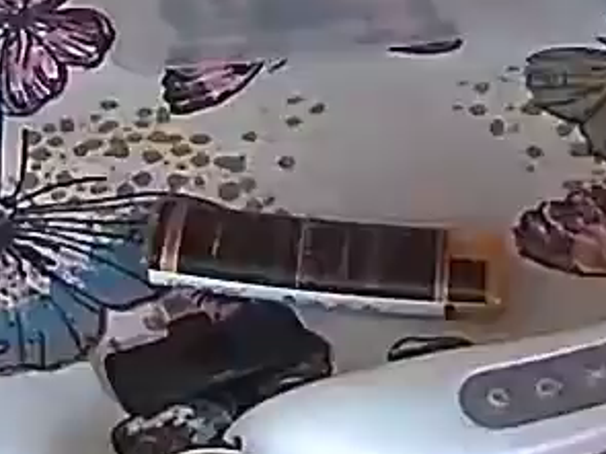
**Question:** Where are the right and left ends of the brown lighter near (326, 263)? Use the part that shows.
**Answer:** (508, 276) and (145, 238)

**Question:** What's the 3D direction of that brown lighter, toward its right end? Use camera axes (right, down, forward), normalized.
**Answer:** (0.99, 0.10, -0.08)

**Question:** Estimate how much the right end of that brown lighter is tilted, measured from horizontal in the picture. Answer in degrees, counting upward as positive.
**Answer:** -6

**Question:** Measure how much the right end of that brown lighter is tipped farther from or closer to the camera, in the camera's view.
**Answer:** 4° closer to the camera

